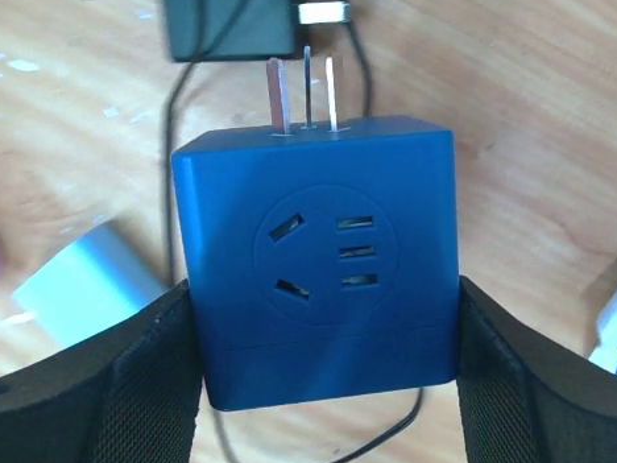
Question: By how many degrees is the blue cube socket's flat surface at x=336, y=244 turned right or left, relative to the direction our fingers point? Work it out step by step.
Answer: Normal (right, down, forward): [0.03, 0.22, -0.97]
Fingers: [0.06, -0.78, 0.62]
Result: Right by 8 deg

